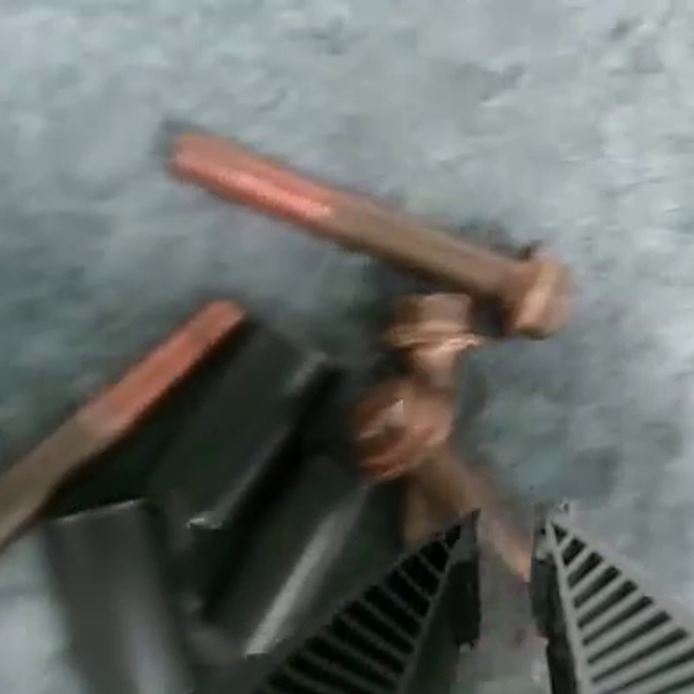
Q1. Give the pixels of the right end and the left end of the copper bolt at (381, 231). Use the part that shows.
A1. (568, 307) and (170, 146)

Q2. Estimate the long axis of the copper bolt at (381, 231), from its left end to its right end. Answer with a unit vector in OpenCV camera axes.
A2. (0.94, 0.34, 0.00)

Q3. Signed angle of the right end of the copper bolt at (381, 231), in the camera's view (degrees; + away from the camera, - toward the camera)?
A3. 0

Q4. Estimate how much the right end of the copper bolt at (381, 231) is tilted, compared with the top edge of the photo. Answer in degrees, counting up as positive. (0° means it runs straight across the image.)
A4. -22

